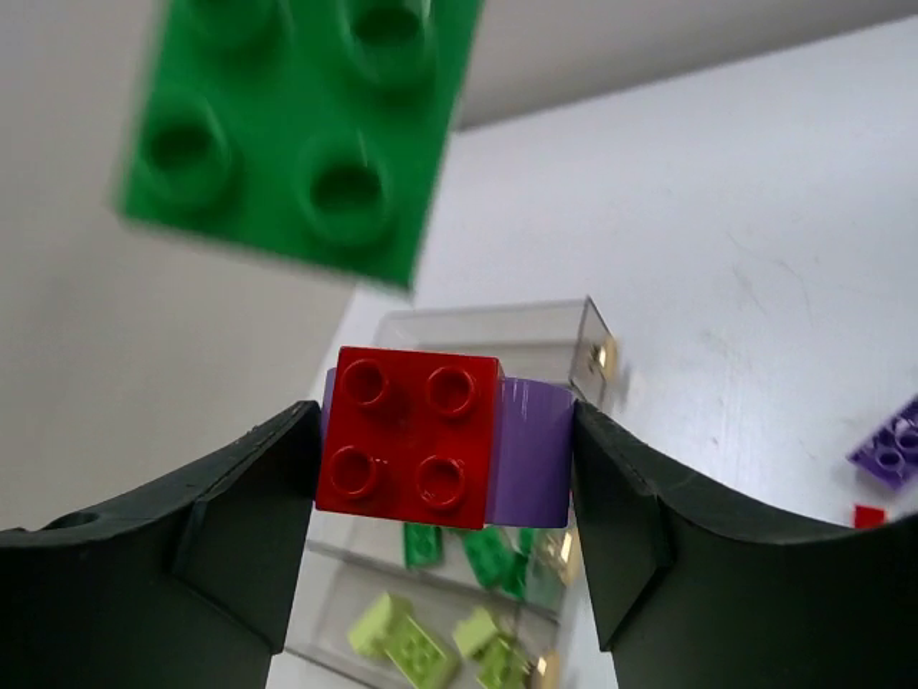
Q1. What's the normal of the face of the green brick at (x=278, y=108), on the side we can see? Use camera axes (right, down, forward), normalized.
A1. x=0.09, y=0.06, z=-0.99

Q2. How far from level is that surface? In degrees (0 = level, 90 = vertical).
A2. 51 degrees.

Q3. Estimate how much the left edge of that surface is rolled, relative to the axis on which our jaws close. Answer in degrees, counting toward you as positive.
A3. 6

